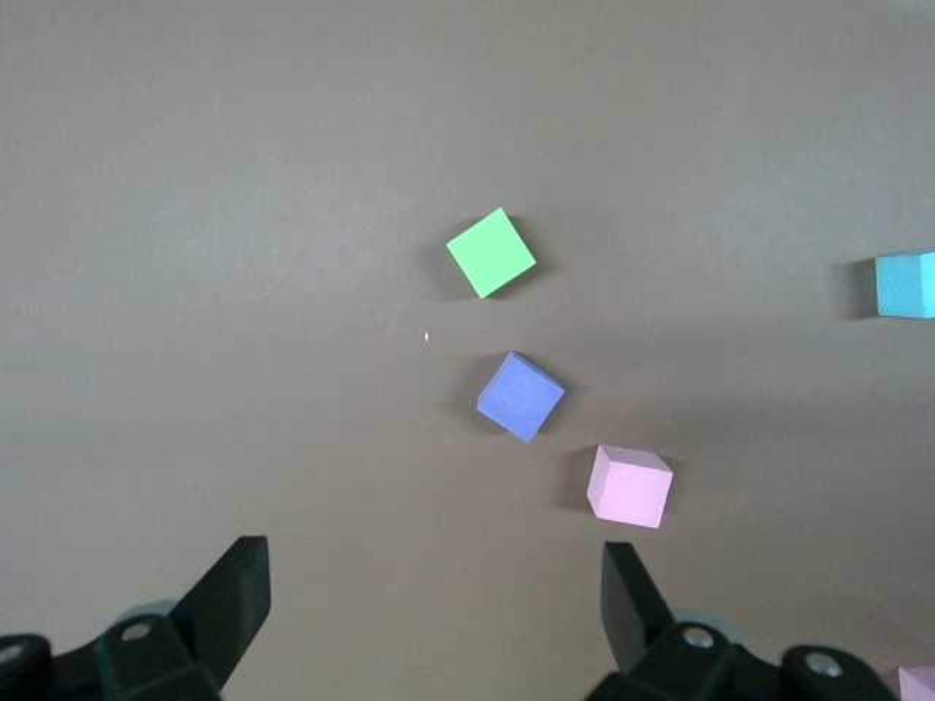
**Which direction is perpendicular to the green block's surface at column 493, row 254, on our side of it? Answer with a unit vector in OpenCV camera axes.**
x=-0.04, y=0.12, z=-0.99

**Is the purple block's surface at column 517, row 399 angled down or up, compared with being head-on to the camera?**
down

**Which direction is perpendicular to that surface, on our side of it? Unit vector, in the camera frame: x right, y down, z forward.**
x=-0.04, y=0.12, z=-0.99

